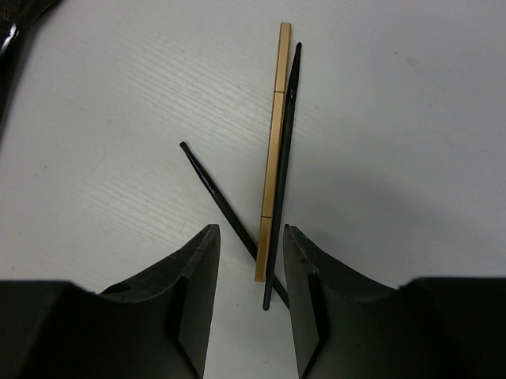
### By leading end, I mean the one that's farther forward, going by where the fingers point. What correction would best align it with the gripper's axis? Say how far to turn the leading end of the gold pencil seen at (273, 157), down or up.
Turn it down by 45 degrees.

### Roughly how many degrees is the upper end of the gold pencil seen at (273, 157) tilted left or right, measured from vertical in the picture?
Right by 6 degrees.

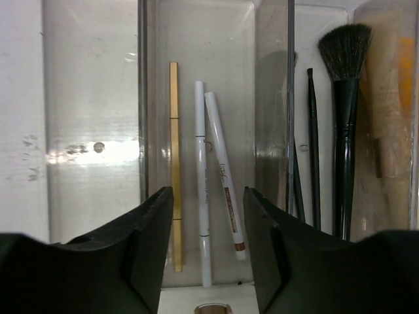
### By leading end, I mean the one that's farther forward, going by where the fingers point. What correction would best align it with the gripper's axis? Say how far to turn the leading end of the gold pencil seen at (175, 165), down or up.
Turn it down by 44 degrees.

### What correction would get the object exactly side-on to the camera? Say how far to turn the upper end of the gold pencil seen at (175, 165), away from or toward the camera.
Turn it away from the camera by 5 degrees.

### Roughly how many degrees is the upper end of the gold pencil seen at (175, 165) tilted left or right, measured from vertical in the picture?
Left by 2 degrees.

